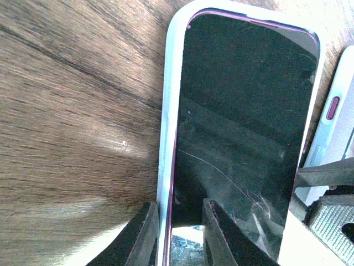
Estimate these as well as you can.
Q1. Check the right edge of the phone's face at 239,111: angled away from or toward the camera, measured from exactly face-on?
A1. away

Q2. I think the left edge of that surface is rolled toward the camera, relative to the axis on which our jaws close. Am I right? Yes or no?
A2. yes

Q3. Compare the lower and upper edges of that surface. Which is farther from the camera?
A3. lower

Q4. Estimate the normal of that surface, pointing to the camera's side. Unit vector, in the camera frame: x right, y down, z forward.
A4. x=0.37, y=0.27, z=-0.89

